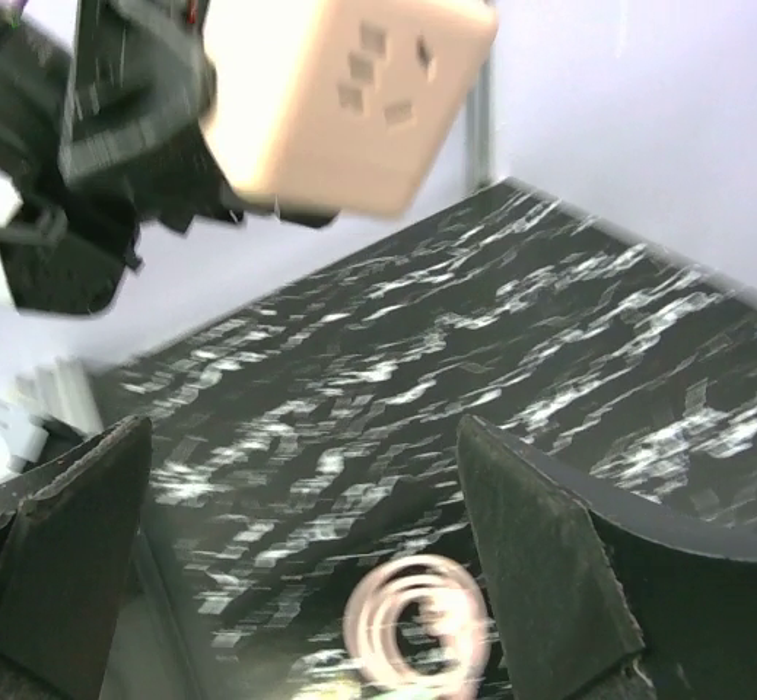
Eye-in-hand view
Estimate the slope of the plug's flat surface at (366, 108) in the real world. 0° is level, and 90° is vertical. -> 86 deg
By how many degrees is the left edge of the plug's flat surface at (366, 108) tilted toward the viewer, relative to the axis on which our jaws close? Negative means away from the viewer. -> 17
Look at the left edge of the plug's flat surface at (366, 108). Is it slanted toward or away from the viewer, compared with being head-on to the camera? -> toward
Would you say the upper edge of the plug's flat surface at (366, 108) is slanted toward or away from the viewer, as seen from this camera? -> toward
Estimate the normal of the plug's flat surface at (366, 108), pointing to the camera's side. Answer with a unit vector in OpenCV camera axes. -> (0.38, 0.66, -0.64)
